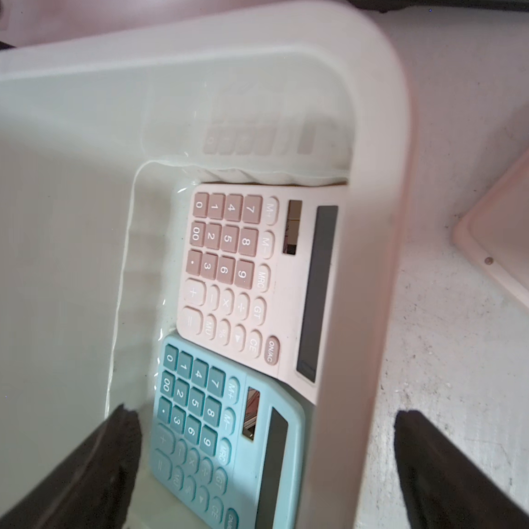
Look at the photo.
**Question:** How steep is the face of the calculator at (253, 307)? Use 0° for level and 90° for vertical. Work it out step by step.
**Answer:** Normal (right, down, forward): (-0.48, -0.07, -0.88)
Up: (-0.43, 0.03, -0.90)
Result: 6 degrees.

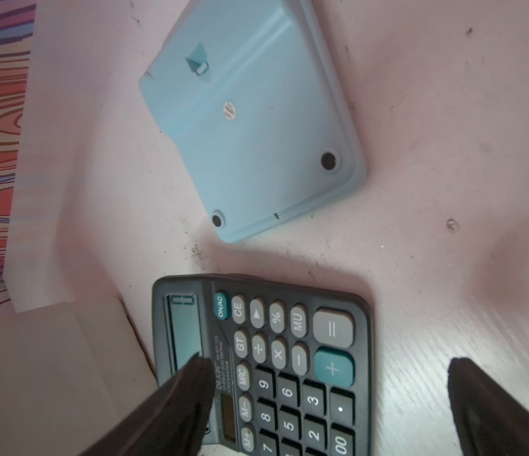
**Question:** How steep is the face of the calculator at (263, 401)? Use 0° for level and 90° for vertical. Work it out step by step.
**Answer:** Normal (right, down, forward): (-0.59, 0.15, -0.79)
Up: (-0.70, 0.16, -0.70)
Result: 8 degrees.

